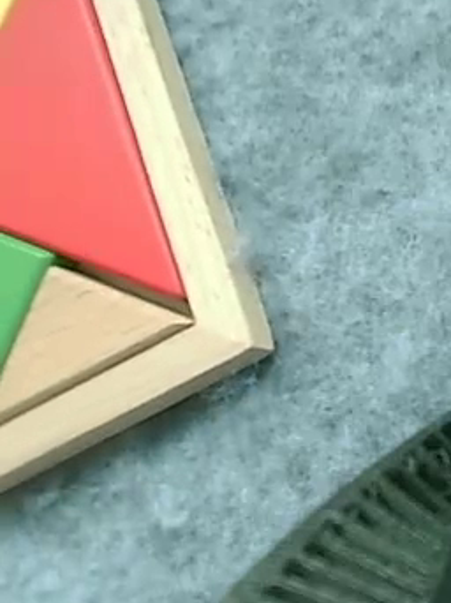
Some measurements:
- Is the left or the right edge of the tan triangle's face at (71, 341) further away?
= Left.
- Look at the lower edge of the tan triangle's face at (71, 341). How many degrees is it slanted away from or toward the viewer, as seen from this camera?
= 10° toward.
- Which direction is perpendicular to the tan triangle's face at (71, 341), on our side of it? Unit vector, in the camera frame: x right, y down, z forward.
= [-0.51, -0.16, -0.84]
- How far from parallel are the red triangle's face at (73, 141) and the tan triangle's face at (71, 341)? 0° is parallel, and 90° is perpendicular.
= 2°.
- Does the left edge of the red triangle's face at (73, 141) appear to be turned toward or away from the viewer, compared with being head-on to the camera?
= Away.
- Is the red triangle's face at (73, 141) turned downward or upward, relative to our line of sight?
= Up.
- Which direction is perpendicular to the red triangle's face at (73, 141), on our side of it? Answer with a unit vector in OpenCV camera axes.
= [-0.54, -0.15, -0.83]
